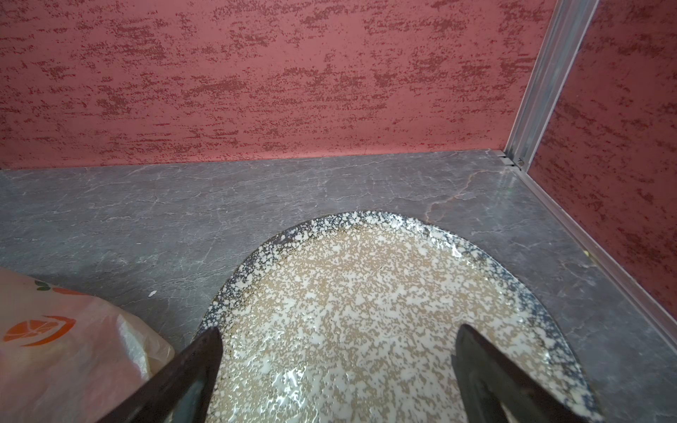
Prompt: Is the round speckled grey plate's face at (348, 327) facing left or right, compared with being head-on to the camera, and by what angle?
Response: 3 degrees left

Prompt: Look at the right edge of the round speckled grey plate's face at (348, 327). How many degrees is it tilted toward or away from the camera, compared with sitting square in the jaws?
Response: 5 degrees toward

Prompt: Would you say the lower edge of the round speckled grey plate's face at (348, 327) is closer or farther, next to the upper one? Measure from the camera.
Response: closer

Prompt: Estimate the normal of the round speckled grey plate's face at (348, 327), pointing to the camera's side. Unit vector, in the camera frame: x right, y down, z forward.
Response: (-0.08, -0.77, -0.63)

